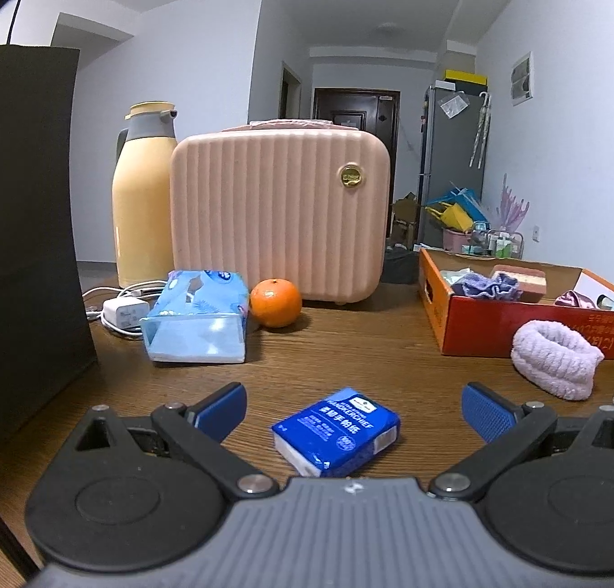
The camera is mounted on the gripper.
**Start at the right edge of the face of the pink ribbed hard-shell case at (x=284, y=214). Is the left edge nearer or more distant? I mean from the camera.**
More distant

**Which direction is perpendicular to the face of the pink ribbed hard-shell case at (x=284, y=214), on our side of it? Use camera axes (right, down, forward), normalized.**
x=-0.16, y=0.34, z=-0.92

